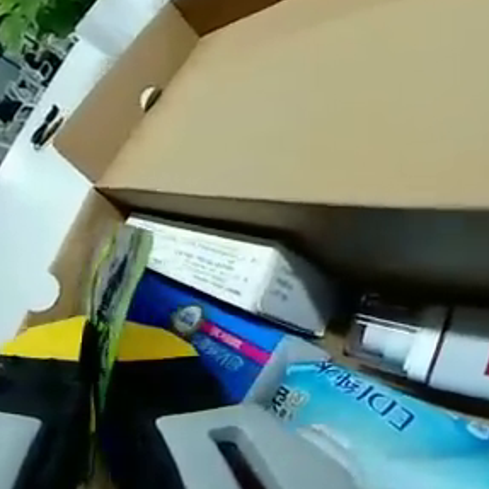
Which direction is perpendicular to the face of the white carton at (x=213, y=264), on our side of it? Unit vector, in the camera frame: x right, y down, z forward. (-0.60, -0.35, -0.72)
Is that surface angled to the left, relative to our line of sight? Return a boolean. True
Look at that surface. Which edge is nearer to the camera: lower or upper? The lower edge
